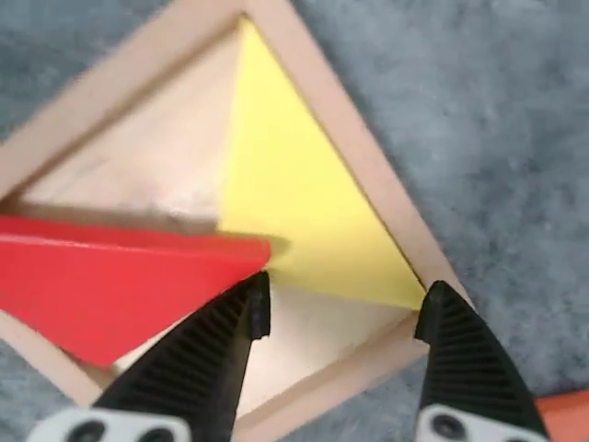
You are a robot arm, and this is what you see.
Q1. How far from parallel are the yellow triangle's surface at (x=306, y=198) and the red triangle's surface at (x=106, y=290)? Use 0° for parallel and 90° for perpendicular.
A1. 15°

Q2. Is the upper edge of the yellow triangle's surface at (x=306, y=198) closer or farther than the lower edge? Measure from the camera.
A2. Closer

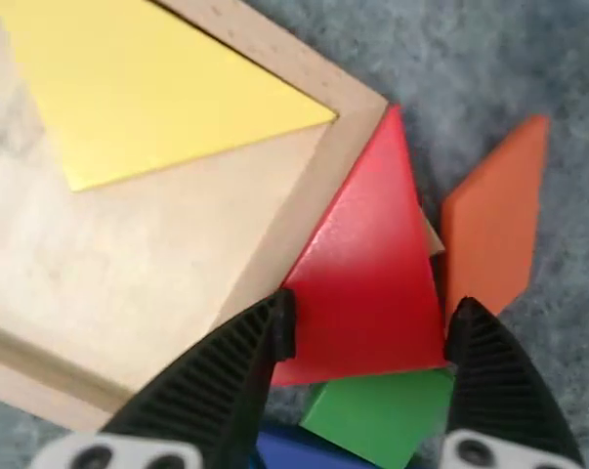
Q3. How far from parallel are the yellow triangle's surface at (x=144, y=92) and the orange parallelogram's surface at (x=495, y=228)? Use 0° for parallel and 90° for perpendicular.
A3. 3°

